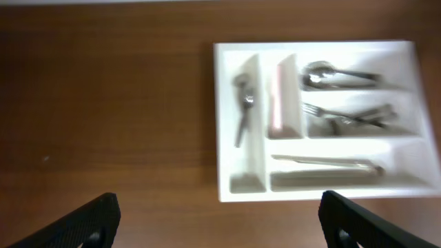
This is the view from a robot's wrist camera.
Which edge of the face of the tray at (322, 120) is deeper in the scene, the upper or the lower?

Upper.

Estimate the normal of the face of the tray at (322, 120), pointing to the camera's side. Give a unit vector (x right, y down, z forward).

[0.00, -0.20, -0.98]

